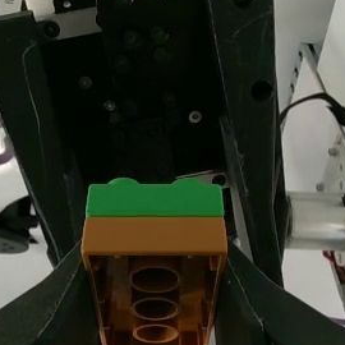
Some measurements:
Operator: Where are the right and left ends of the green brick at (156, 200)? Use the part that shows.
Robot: (224, 200) and (87, 199)
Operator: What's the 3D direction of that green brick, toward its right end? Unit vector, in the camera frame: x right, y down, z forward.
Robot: (1.00, 0.01, 0.00)
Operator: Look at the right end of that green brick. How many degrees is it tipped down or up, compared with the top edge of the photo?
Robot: 1° down
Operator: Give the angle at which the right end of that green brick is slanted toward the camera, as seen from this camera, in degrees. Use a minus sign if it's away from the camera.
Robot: 2
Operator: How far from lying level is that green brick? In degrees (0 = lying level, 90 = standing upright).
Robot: 86°
